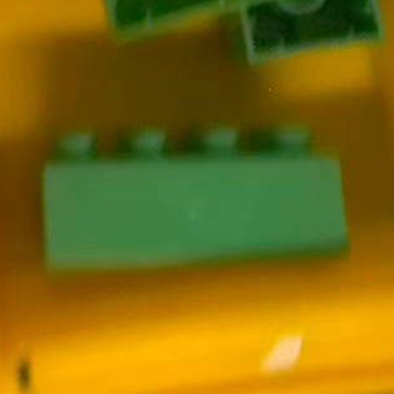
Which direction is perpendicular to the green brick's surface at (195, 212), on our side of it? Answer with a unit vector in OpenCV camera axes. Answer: [0.17, 0.04, -0.98]
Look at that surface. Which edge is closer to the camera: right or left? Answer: left
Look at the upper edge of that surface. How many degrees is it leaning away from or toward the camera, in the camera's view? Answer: 3° toward
